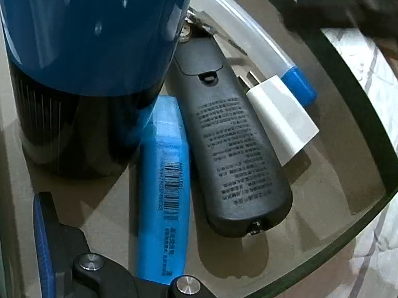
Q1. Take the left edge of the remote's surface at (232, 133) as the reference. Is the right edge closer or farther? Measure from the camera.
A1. Farther

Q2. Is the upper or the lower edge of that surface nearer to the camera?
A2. The lower edge

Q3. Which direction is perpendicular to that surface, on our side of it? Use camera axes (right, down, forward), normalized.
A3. [0.16, -0.51, -0.84]

